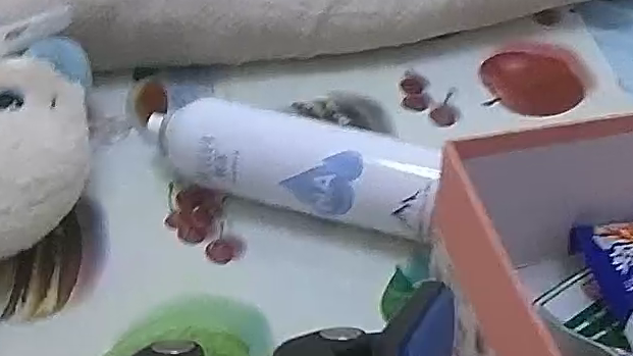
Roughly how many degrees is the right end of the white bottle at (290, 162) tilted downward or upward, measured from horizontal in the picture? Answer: Down by 14 deg.
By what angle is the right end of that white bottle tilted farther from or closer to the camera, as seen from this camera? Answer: Closer by 17 deg.
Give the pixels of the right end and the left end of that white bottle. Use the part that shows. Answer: (436, 197) and (145, 125)
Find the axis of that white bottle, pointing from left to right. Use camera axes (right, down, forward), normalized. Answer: x=0.94, y=0.22, z=-0.25
